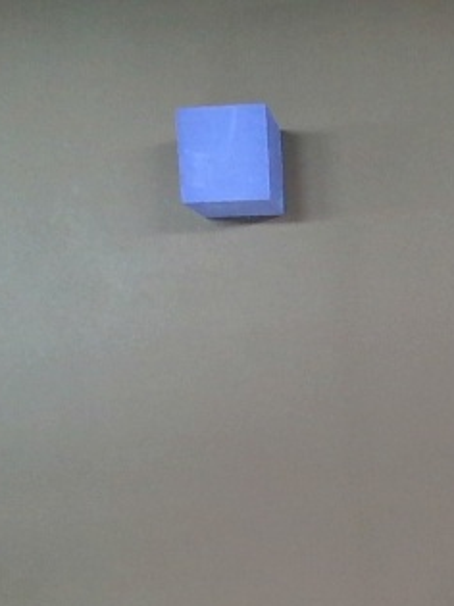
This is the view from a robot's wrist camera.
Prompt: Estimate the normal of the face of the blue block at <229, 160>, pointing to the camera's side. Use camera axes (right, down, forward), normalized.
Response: [-0.22, -0.02, -0.98]

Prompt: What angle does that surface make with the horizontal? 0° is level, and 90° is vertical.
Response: 1 deg

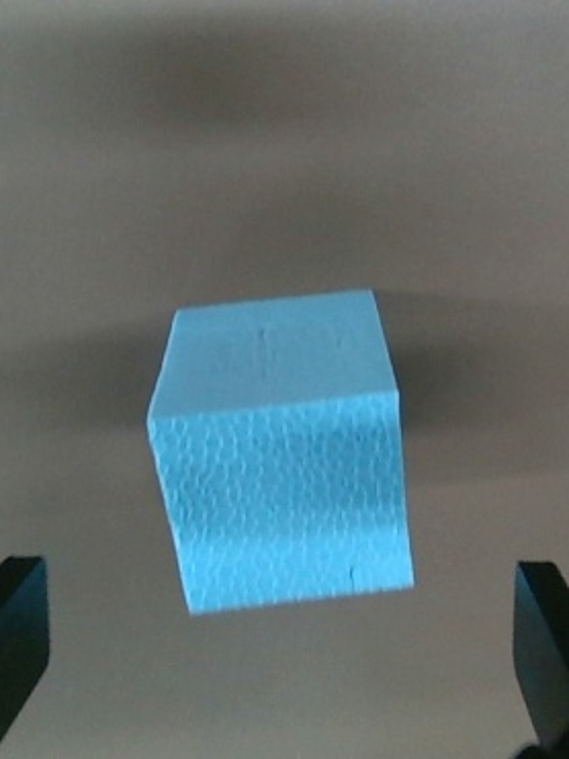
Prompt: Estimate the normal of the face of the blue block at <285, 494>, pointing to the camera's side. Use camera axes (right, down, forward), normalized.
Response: [0.00, 0.48, -0.88]

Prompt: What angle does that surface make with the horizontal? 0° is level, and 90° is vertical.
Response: 2 deg

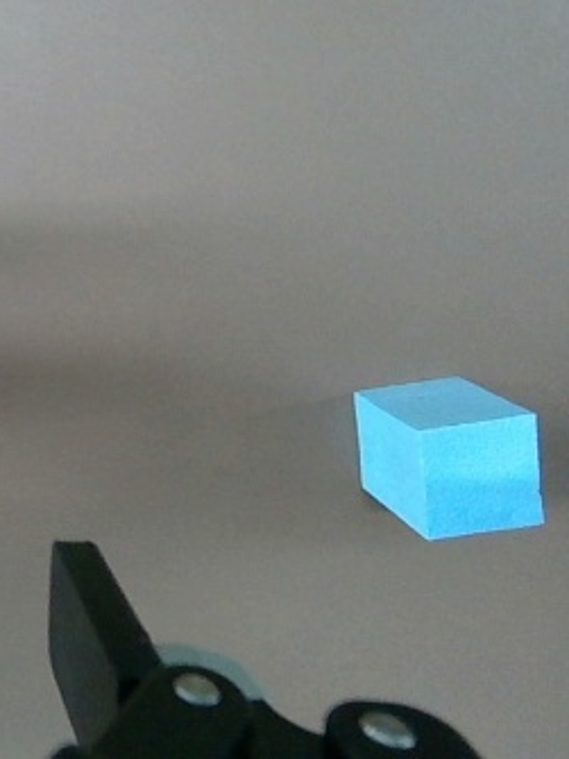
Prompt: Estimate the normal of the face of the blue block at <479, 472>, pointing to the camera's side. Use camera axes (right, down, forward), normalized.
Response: [0.39, 0.24, -0.89]

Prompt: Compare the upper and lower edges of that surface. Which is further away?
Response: the lower edge

